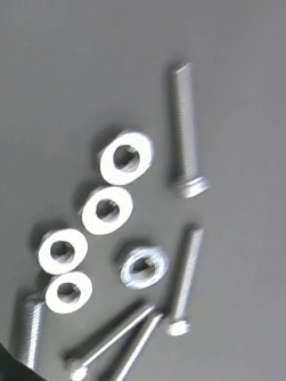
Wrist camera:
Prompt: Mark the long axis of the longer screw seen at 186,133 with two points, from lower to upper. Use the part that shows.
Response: 192,197 and 180,65

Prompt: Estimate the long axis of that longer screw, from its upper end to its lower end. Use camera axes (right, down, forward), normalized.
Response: (0.14, 0.93, 0.33)

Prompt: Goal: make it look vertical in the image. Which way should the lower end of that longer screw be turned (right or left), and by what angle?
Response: turn it 5 degrees left

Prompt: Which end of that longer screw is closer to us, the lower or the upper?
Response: the upper end

